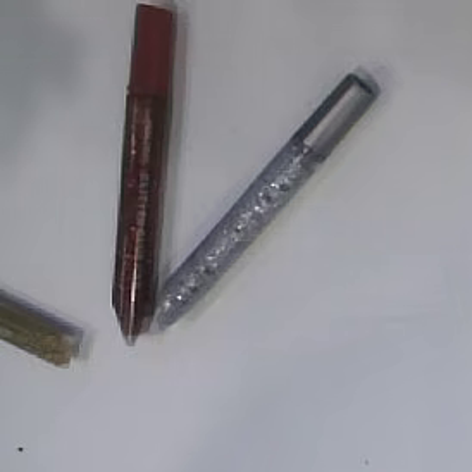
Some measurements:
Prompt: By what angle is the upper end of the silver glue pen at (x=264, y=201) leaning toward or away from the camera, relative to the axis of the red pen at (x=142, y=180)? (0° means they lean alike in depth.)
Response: toward by 21°

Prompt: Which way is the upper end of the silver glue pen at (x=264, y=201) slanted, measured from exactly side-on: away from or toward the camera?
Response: toward

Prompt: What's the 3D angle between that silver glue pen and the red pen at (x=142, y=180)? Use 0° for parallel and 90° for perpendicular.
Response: 38°

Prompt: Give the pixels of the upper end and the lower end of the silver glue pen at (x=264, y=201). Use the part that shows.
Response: (x=369, y=80) and (x=155, y=324)

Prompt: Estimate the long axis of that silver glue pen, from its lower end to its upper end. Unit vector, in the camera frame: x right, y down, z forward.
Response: [0.59, -0.71, -0.39]

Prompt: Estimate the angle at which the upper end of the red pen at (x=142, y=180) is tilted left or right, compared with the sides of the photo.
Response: right by 5°

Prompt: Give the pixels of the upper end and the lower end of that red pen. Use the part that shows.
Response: (x=156, y=6) and (x=129, y=343)

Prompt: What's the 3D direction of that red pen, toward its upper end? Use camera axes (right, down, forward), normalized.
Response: [0.12, -0.99, -0.03]

